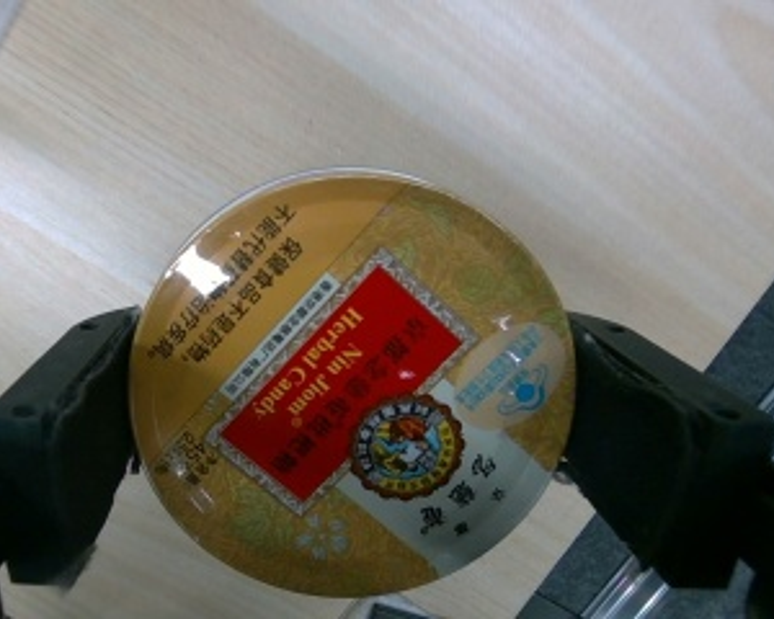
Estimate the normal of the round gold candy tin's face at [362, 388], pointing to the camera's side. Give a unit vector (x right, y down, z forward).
[0.15, 0.14, -0.98]

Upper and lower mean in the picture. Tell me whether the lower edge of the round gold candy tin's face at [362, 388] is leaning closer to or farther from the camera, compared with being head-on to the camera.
Farther.

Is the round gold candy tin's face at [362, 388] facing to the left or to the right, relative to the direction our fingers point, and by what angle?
Left by 1 degree.

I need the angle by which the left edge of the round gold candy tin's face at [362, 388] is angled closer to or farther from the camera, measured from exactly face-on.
Closer by 6 degrees.

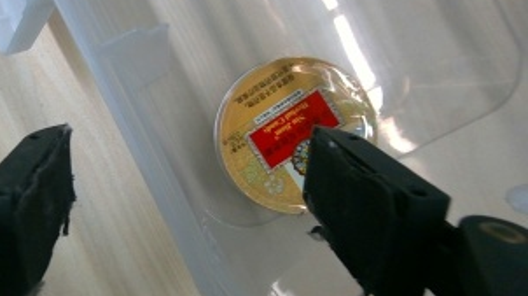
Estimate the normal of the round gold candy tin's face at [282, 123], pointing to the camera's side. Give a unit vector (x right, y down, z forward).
[0.23, 0.06, -0.97]

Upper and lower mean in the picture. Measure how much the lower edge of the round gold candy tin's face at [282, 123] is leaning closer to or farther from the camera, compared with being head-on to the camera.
0 degrees.

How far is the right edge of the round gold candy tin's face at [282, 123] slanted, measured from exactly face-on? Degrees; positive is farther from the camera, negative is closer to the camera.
16

